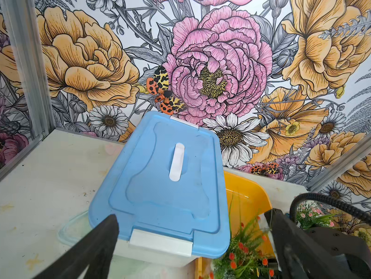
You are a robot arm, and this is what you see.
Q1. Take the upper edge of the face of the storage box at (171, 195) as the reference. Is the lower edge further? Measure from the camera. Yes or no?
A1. no

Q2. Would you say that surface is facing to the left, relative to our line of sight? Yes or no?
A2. no

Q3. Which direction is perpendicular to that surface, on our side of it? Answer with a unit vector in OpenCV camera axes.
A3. x=0.31, y=-0.74, z=-0.60

